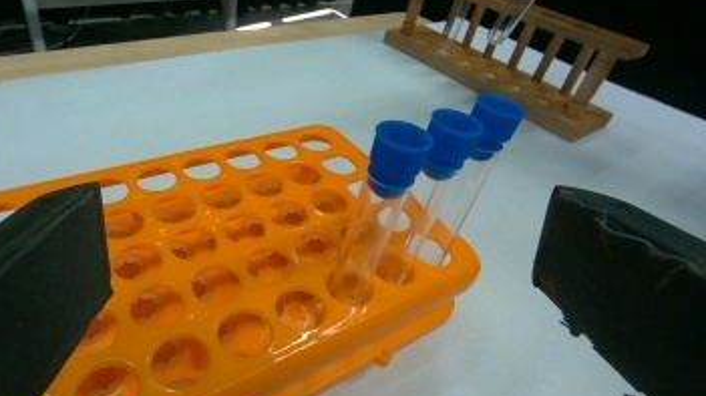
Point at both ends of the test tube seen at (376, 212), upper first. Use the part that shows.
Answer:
(408, 122) and (343, 302)
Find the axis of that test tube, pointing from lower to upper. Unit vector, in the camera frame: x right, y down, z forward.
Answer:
(0.22, -0.73, -0.64)
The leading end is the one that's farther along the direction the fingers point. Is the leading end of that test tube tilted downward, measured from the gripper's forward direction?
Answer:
yes
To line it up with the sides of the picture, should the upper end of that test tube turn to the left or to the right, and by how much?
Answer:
turn it 20° to the left
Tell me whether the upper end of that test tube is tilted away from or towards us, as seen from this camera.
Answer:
towards us
